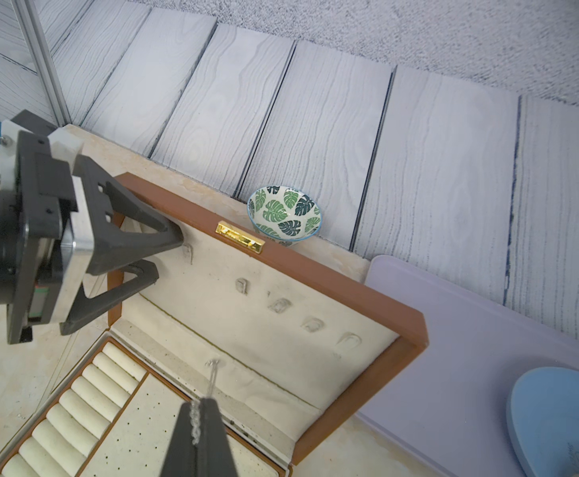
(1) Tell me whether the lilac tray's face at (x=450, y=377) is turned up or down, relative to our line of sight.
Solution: Up.
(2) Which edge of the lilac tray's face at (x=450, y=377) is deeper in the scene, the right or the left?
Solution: The right edge.
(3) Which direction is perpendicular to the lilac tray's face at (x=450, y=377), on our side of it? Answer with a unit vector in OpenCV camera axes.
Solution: (0.29, -0.63, -0.72)
